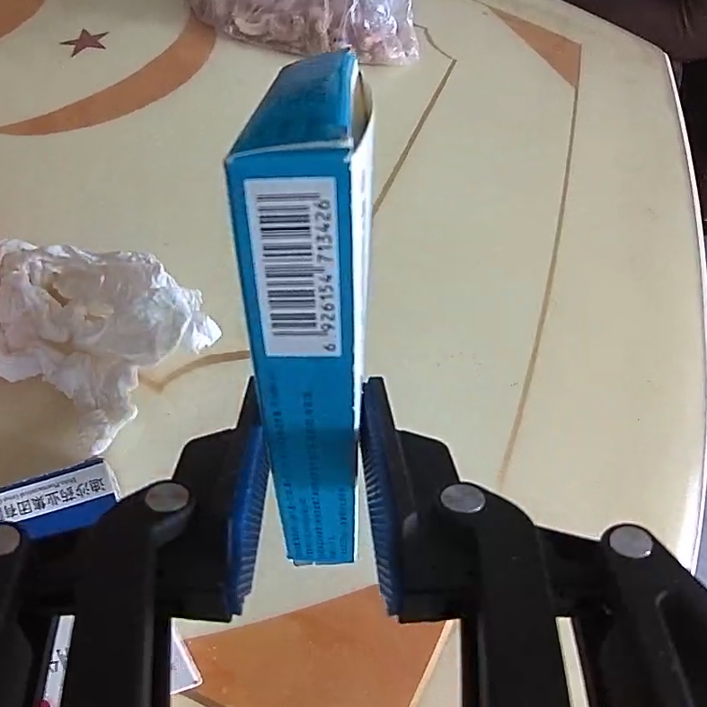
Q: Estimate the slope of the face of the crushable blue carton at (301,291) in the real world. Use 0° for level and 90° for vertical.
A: 70°.
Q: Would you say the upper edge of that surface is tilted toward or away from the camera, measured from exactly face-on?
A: Toward.
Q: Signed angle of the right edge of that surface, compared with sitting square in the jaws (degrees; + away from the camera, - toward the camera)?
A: -4
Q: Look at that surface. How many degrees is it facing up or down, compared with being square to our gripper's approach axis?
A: 17° down.
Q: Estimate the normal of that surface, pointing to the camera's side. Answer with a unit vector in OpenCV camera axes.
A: x=-0.01, y=0.66, z=-0.75
